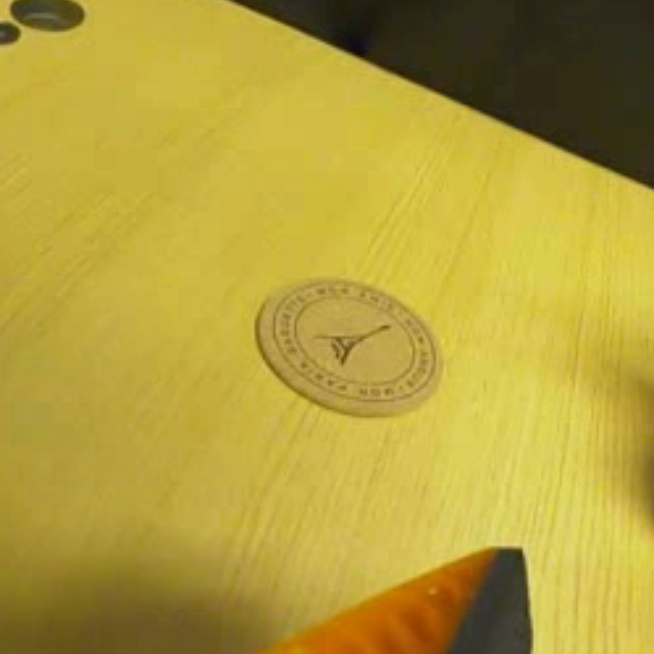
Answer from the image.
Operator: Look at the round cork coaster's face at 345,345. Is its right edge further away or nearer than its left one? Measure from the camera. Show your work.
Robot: Normal (right, down, forward): x=0.27, y=-0.67, z=-0.69
Result: further away
